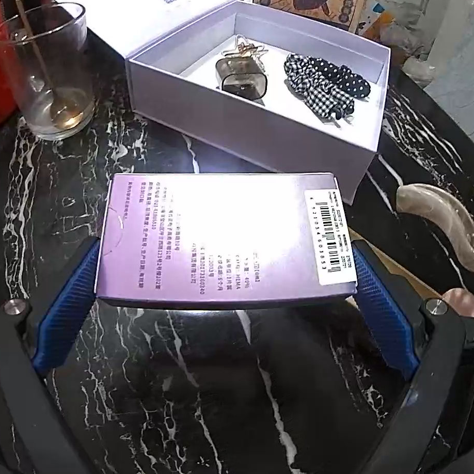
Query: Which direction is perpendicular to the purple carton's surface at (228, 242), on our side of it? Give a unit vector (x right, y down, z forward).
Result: x=0.06, y=-0.34, z=-0.94
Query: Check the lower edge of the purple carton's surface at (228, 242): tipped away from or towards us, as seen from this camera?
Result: towards
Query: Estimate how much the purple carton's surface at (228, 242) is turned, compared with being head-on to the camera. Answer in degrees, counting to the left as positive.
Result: -2
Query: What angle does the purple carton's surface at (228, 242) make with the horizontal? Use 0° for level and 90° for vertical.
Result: 9 degrees
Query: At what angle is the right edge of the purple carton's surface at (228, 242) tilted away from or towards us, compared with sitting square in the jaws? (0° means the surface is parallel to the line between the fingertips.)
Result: 0 degrees
